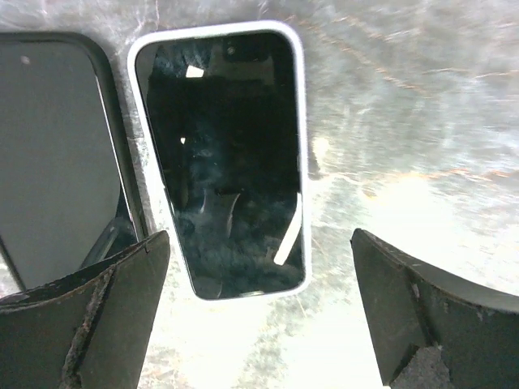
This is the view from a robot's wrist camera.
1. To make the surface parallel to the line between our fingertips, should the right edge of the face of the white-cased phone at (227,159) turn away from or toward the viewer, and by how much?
Turn it toward the viewer by 6 degrees
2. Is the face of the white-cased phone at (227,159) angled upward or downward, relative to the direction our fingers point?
Upward
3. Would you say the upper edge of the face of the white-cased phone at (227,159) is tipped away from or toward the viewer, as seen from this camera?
Toward the viewer
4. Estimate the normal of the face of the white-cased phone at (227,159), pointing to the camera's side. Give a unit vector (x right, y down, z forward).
x=0.09, y=0.44, z=-0.89
